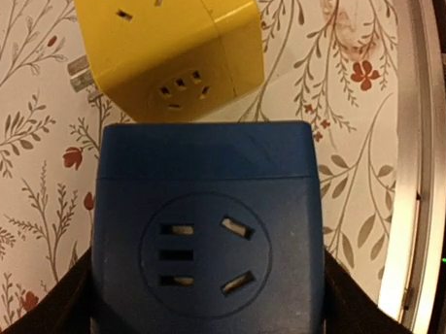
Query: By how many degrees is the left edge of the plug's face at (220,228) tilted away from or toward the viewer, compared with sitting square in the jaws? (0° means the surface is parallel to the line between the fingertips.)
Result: 3 degrees away from the viewer
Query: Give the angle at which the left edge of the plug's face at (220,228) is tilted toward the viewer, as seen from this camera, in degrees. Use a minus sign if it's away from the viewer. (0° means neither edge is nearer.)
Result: -1
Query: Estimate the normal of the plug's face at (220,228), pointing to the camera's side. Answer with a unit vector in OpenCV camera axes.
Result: [0.00, -0.23, -0.97]
